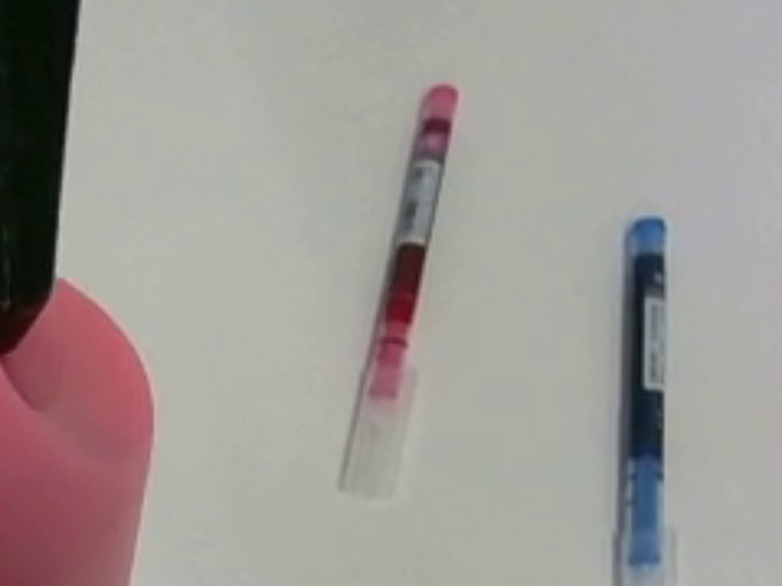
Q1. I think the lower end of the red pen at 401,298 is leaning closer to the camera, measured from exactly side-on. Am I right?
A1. yes

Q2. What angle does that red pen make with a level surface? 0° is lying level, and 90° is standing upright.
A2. 3°

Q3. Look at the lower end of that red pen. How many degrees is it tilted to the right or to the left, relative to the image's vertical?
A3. left by 11°

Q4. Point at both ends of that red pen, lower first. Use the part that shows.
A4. 364,496 and 441,86

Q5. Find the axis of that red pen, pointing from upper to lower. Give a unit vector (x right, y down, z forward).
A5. x=-0.14, y=0.90, z=-0.42

